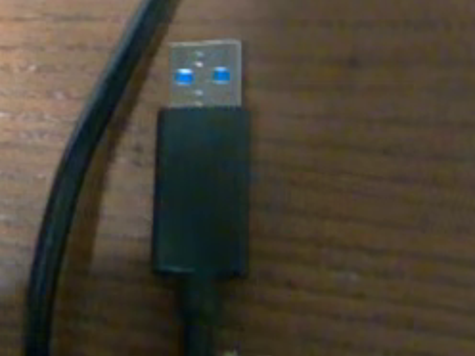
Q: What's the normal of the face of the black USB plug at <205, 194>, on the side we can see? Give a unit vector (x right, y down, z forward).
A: (0.12, -0.24, -0.96)
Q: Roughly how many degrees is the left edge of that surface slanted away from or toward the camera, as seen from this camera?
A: 5 degrees toward
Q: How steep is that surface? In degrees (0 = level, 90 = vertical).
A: 3 degrees
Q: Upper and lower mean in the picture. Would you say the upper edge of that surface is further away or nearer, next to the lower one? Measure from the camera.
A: further away
